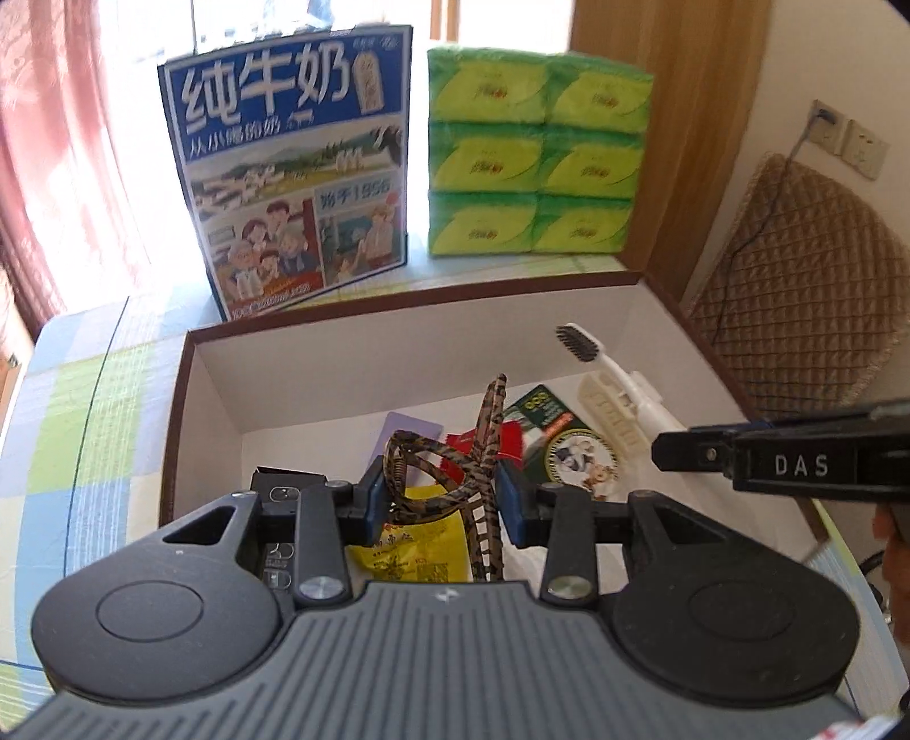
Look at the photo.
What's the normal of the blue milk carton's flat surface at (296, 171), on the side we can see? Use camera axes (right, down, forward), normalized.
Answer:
[0.56, 0.64, -0.52]
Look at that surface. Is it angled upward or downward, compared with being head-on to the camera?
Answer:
down
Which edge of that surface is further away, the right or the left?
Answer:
right
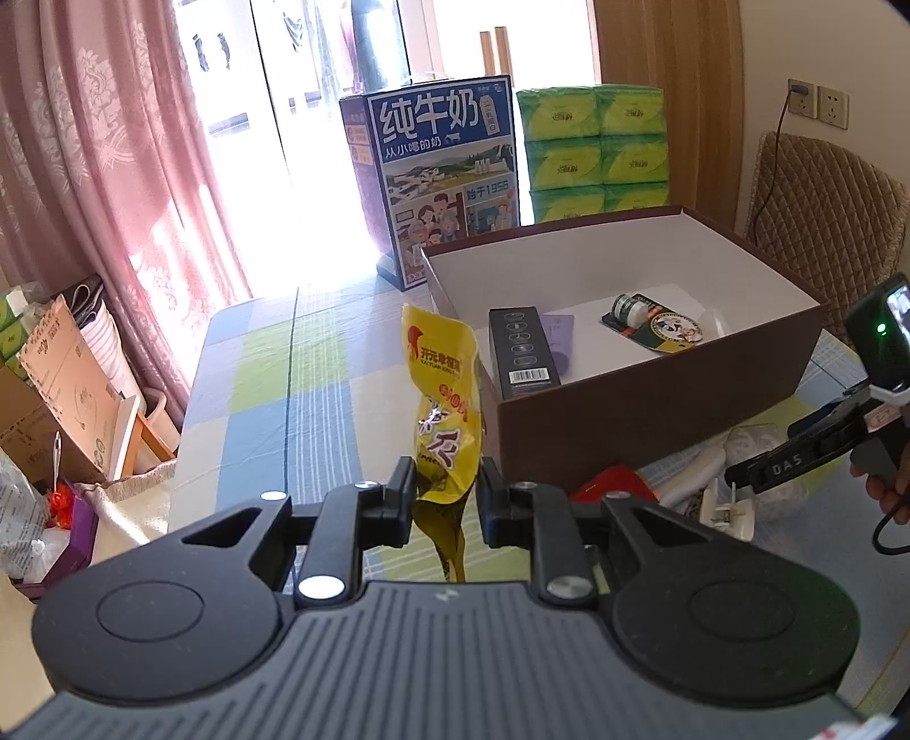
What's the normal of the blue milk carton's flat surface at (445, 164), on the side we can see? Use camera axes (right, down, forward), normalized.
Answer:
[0.54, 0.50, -0.68]
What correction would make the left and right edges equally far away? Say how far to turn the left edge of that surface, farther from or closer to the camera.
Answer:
turn it farther from the camera by 32°
